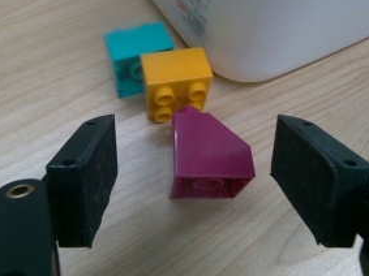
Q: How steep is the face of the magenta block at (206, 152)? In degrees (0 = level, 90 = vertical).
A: 0 degrees
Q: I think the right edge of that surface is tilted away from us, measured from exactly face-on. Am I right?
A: yes
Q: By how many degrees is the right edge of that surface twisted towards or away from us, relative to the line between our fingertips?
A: 4 degrees away
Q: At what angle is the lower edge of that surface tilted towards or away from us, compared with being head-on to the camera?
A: 24 degrees towards
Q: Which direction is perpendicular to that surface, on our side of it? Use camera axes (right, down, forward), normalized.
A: (0.12, -0.45, -0.88)
